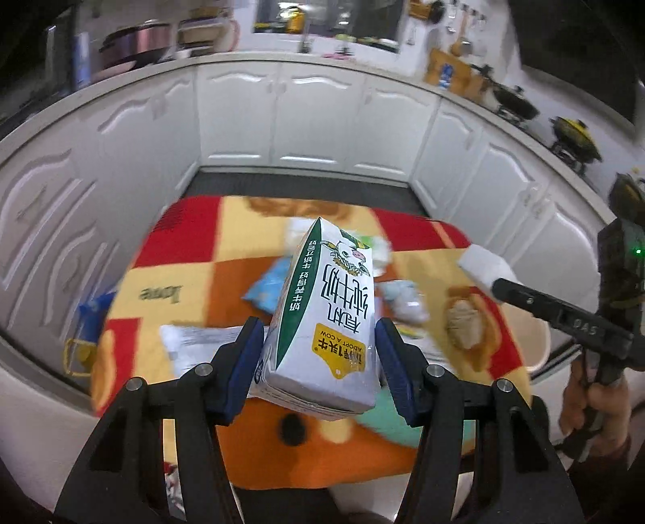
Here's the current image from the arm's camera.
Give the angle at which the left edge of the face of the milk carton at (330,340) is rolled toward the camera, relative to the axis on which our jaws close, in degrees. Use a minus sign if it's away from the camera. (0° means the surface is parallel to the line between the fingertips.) 25
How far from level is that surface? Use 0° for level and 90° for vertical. 17°
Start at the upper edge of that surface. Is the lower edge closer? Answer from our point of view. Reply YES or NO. YES
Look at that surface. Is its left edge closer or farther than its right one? Closer
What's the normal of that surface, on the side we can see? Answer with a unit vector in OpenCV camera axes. (0.44, -0.59, -0.67)
